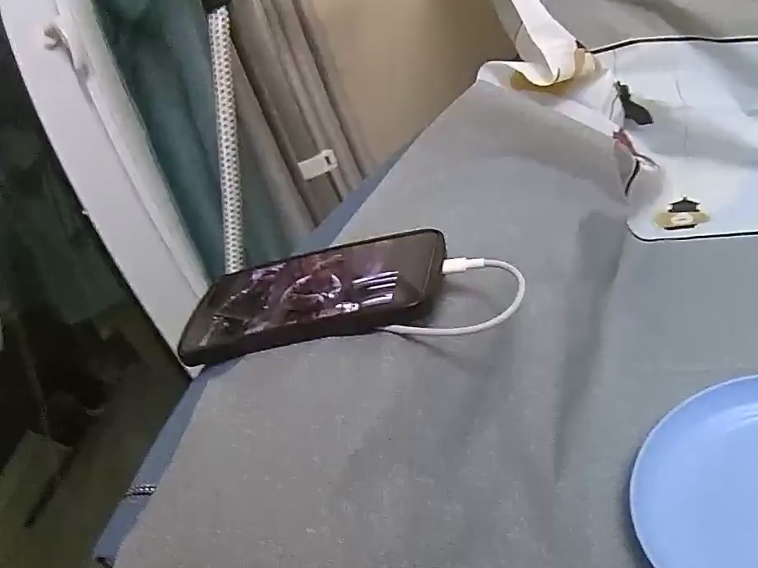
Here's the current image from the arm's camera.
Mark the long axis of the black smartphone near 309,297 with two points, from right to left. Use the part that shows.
448,265 and 174,338

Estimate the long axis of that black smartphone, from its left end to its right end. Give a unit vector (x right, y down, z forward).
x=0.96, y=-0.18, z=-0.23

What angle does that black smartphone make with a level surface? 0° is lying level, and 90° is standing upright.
7°

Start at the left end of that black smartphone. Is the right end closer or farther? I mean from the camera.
closer

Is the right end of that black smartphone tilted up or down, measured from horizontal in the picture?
up

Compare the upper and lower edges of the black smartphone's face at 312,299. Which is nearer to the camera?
lower

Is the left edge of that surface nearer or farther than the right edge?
farther

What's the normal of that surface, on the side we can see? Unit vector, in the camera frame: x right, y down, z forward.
x=-0.28, y=-0.80, z=-0.54

